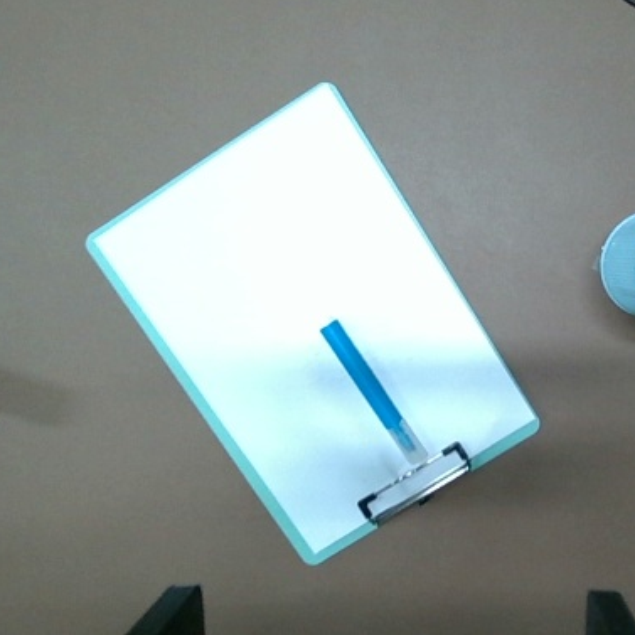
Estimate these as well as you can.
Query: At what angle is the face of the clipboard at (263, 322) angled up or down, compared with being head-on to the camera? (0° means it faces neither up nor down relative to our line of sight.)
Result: 4° down
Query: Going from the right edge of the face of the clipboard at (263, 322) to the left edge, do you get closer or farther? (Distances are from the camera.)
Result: Farther
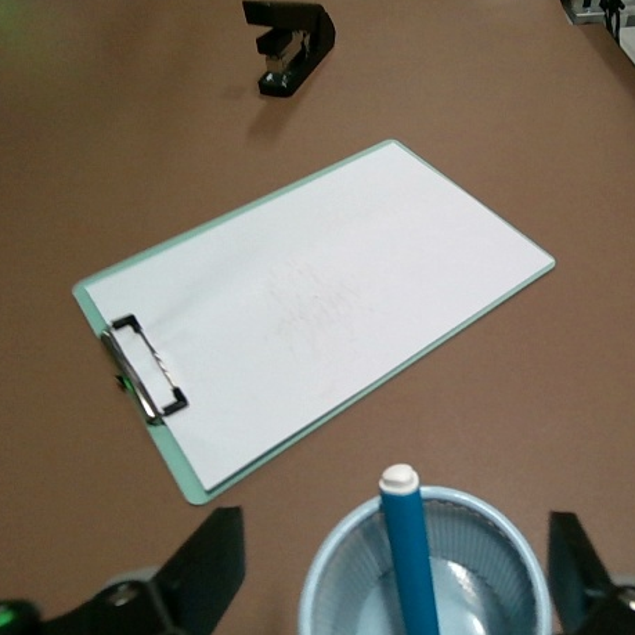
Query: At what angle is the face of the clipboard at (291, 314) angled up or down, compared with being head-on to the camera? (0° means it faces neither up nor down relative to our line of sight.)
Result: 40° up
